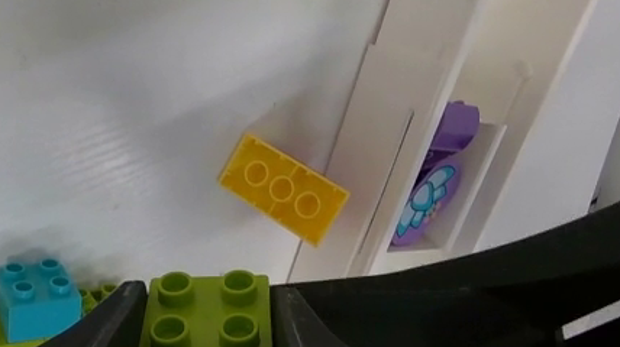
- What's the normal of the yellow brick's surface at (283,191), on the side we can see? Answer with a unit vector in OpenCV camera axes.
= [-0.24, -0.15, -0.96]
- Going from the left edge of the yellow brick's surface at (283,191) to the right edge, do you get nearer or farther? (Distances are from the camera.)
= nearer
